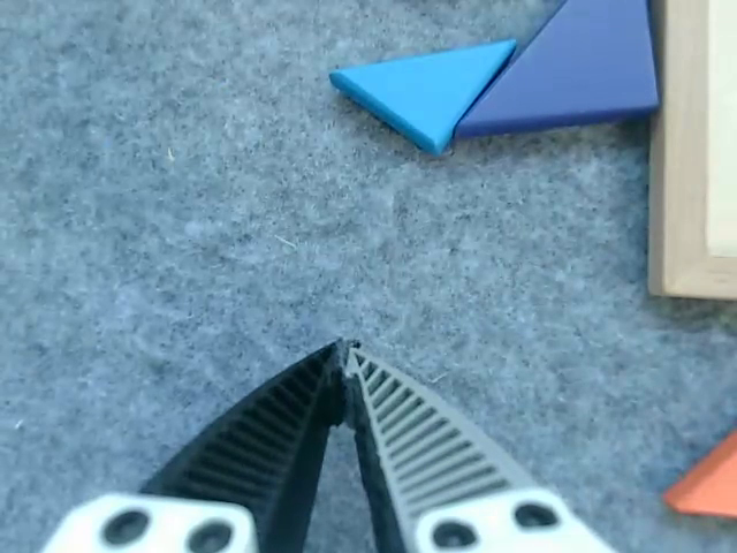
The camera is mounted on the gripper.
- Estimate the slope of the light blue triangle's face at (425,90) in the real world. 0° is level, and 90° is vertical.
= 2°.
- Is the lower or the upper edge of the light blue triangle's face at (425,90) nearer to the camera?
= The lower edge.
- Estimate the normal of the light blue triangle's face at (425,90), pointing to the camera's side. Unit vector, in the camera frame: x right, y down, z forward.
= x=-0.10, y=-0.08, z=-0.99
